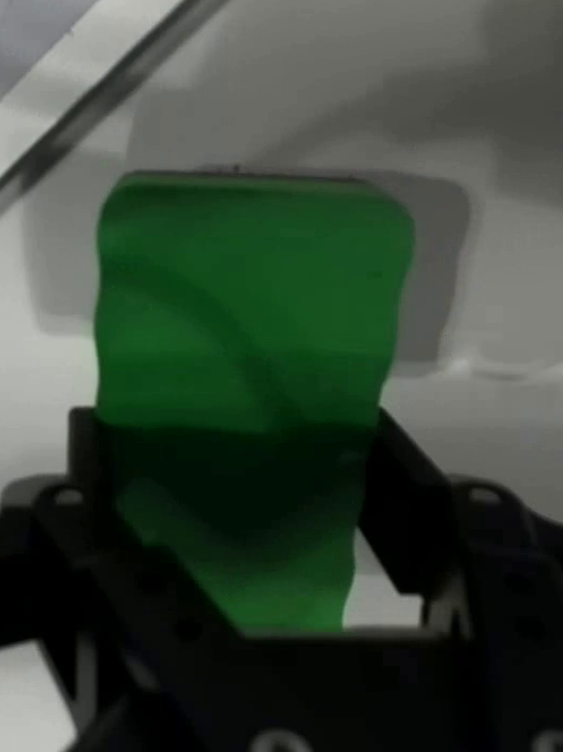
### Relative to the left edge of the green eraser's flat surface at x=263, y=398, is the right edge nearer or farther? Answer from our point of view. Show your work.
Normal (right, down, forward): (0.17, 0.31, -0.93)
Result: farther

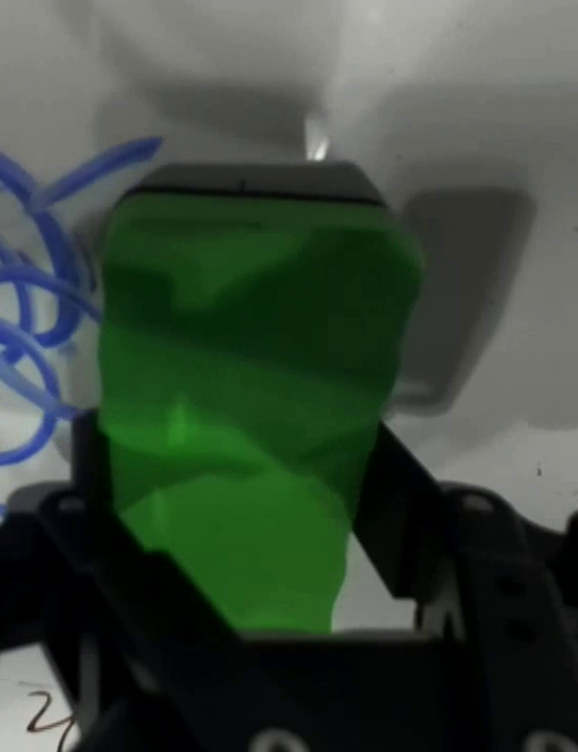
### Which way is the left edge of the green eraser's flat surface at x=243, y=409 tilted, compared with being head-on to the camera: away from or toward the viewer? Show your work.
Normal (right, down, forward): (0.19, 0.41, -0.89)
Result: toward the viewer

